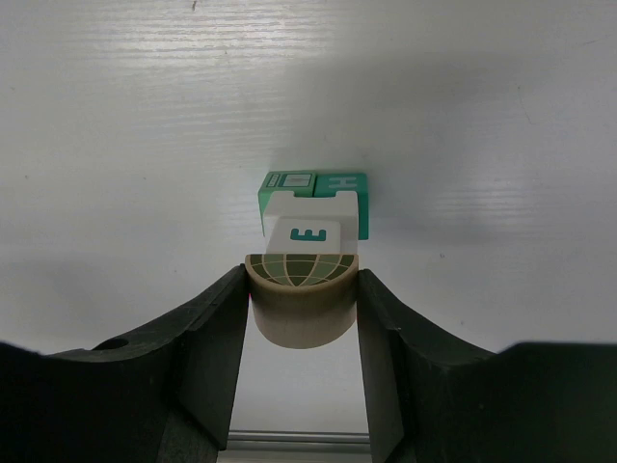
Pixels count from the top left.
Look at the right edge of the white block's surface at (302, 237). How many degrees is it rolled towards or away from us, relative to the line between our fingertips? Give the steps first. Normal (right, down, forward): x=-0.02, y=-0.86, z=-0.51
Line between the fingertips: x=1.00, y=0.00, z=-0.03
Result: 1° towards us
